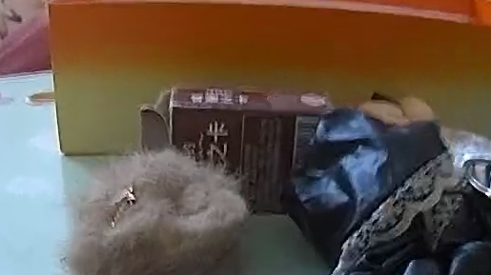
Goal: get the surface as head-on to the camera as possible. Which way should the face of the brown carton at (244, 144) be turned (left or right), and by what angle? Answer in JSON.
{"turn": "right", "degrees": 1}
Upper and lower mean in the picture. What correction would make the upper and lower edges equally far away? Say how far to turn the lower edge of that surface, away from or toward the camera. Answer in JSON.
{"turn": "toward", "degrees": 12}
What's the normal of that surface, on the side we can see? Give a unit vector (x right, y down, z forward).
(-0.01, 0.20, -0.98)
